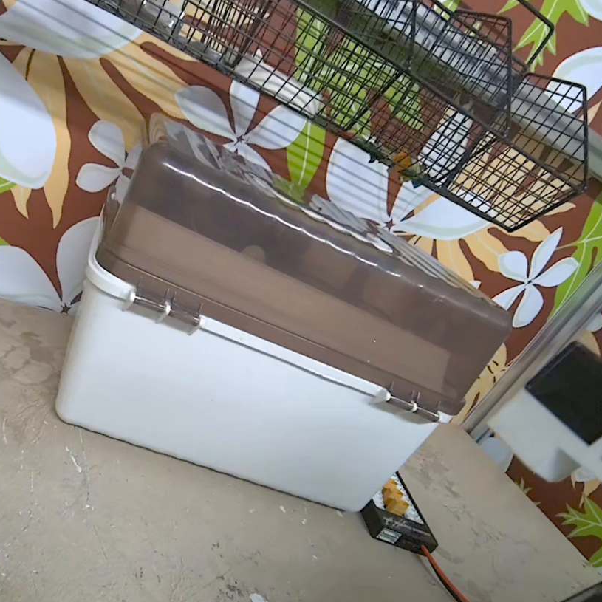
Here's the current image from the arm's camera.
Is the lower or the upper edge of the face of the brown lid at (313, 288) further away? The lower edge
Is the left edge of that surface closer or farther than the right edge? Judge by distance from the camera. Closer
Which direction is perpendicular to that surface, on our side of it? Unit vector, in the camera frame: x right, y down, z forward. (0.29, 0.36, -0.89)
